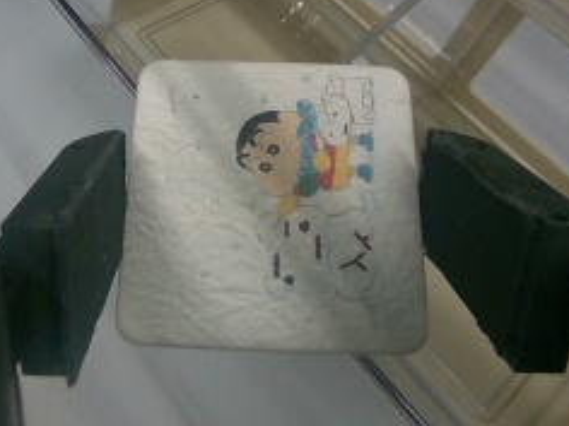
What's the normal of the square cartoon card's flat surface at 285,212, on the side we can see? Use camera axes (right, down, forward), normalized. (0.09, -0.19, -0.98)
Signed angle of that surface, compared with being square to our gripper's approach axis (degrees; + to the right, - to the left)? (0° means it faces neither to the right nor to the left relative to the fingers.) -2
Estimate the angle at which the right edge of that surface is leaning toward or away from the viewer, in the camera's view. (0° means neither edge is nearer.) Away from the viewer by 5 degrees.
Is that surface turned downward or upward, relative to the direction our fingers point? Upward.
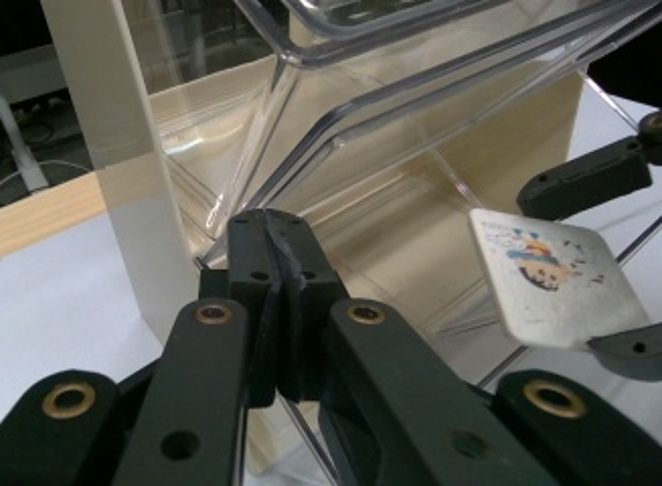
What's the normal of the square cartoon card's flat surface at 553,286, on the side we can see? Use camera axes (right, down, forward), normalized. (0.34, -0.58, -0.74)
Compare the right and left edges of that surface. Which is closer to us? The left edge.
